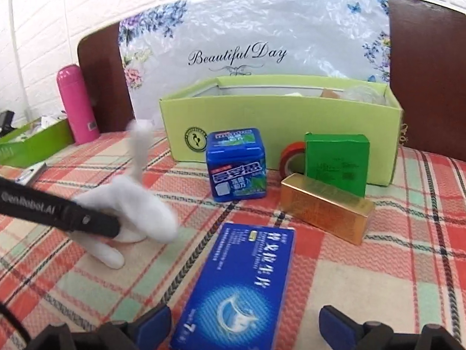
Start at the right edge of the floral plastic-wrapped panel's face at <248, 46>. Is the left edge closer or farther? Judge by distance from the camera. Farther
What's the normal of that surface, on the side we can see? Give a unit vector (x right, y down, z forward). [-0.39, 0.43, -0.81]
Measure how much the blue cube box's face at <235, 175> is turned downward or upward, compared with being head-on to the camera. 28 degrees down
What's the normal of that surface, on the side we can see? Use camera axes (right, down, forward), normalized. [0.01, 0.47, -0.88]
